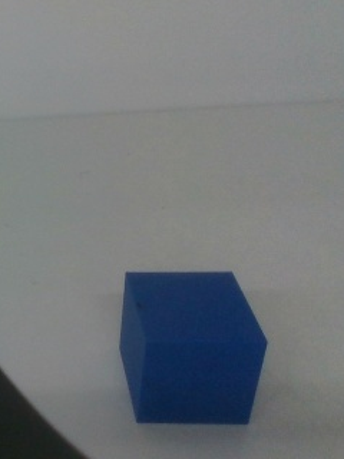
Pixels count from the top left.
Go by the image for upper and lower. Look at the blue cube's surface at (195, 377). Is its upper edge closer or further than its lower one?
Closer
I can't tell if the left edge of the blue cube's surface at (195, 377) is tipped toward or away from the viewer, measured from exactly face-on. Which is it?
Toward
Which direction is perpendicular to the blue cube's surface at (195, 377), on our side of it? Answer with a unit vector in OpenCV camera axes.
[0.20, 0.50, -0.84]
